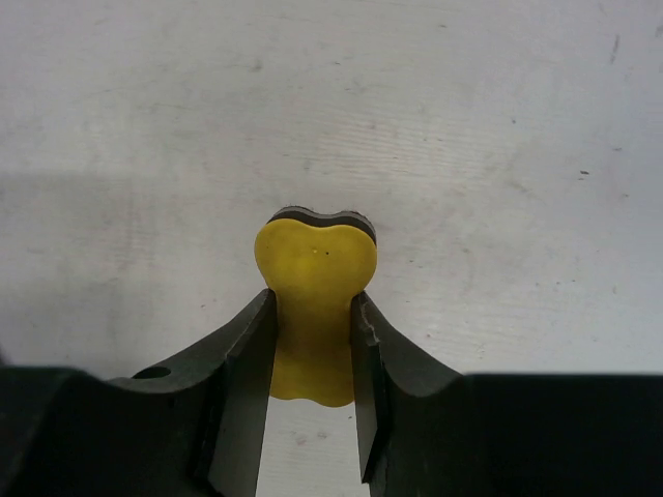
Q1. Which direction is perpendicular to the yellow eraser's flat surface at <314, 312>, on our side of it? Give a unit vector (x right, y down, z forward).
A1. x=-0.06, y=0.34, z=-0.94

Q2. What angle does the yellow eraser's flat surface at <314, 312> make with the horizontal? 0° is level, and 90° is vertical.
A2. 13 degrees

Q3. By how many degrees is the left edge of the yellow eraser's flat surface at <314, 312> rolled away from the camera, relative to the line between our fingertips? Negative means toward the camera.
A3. 3

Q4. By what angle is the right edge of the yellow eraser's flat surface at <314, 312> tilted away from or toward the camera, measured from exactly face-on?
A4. 6 degrees toward the camera

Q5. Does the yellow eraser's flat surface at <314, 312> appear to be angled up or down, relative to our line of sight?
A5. down

